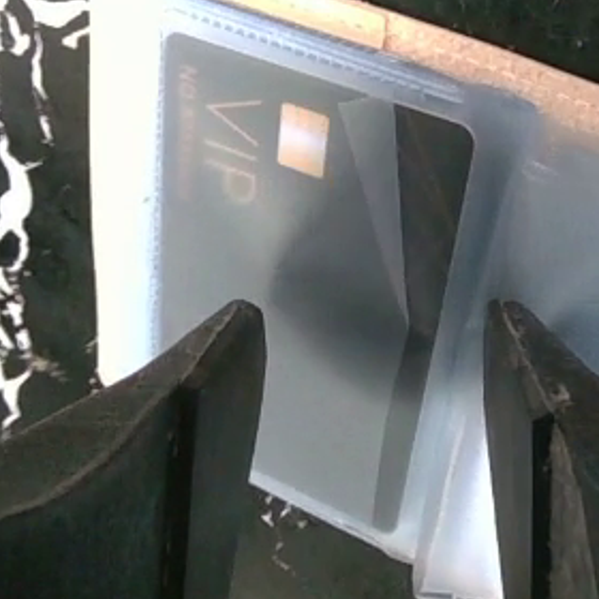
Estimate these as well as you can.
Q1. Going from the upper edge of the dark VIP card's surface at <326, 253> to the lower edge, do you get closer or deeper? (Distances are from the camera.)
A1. deeper

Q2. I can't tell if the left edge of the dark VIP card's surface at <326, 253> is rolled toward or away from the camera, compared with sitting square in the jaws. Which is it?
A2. away

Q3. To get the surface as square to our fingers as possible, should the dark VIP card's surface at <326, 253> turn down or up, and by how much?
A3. turn it 26 degrees down

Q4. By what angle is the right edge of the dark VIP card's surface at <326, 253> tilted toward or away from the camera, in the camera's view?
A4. 35 degrees toward

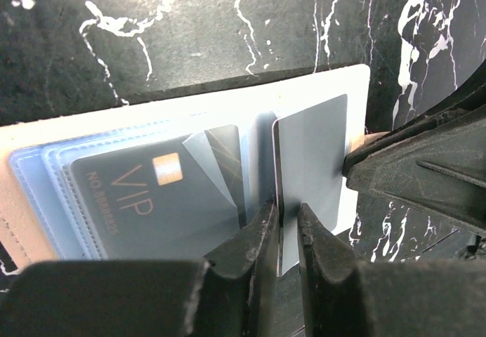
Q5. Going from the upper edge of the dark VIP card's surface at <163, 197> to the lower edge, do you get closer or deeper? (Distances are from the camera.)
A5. deeper

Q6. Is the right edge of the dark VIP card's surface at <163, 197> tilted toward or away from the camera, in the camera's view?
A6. away

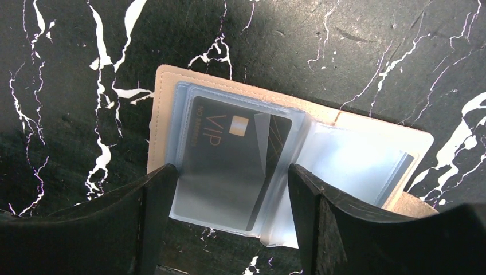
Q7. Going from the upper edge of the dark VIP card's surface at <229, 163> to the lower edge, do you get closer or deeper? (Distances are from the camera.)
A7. deeper

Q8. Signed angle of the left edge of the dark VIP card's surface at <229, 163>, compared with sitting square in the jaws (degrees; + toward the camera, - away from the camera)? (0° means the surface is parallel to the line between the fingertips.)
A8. -4

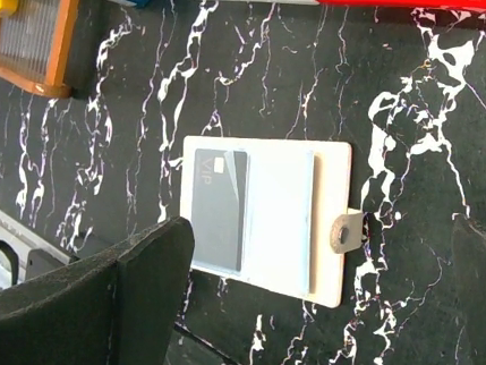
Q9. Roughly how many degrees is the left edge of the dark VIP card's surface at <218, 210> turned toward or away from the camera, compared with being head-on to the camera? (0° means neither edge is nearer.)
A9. 48 degrees away

